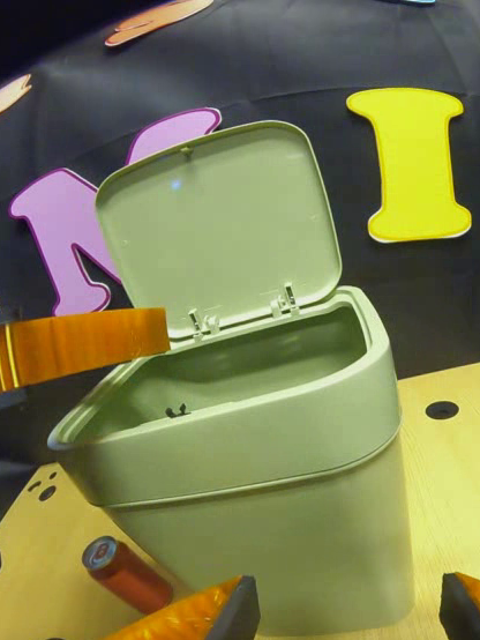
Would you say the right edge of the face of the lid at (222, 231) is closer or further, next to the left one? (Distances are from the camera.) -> closer
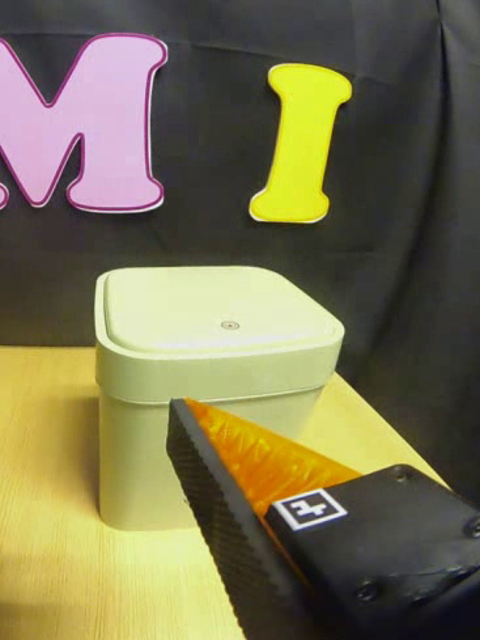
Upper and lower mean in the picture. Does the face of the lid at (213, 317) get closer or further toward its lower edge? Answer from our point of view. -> closer
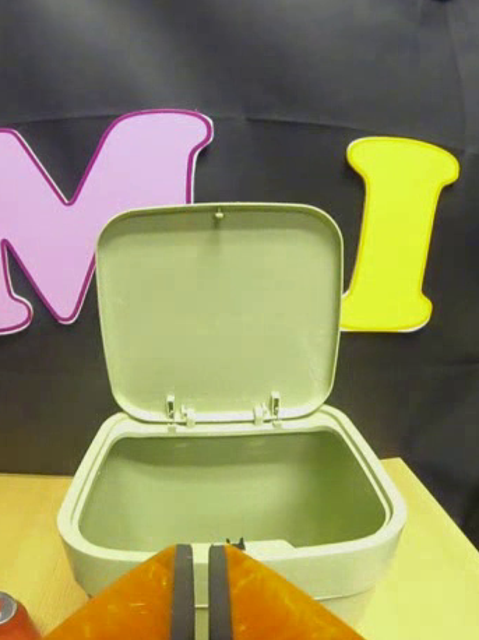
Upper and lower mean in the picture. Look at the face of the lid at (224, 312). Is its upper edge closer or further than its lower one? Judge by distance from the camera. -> closer
